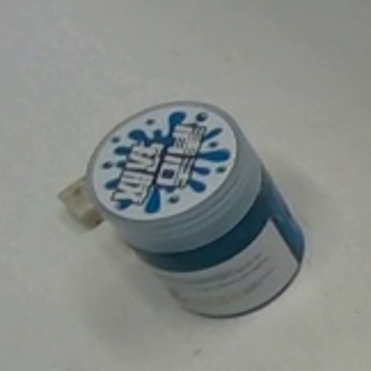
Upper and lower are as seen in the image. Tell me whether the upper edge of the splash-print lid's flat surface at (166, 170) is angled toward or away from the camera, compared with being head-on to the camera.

away from the camera

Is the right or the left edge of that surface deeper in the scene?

the left edge

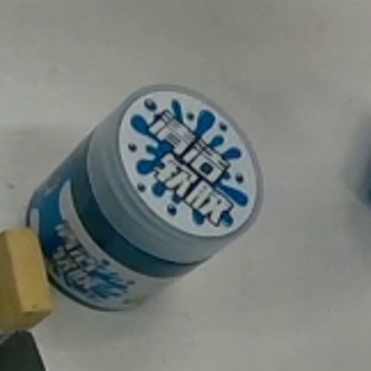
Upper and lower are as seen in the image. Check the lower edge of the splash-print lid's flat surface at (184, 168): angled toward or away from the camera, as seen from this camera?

toward the camera

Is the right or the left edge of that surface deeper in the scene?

the right edge

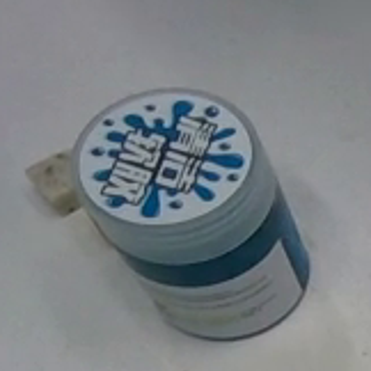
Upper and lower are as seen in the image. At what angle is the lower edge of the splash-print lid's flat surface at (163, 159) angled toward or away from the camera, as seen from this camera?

43° toward the camera

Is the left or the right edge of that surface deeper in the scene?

the left edge

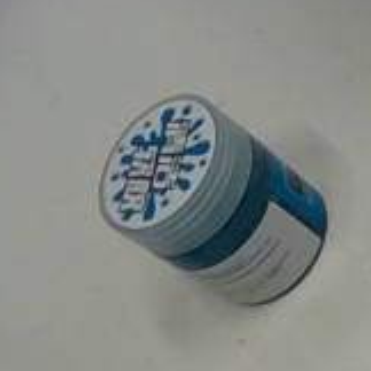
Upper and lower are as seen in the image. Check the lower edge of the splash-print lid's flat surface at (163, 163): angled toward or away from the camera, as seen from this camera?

toward the camera

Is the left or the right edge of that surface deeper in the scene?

the left edge

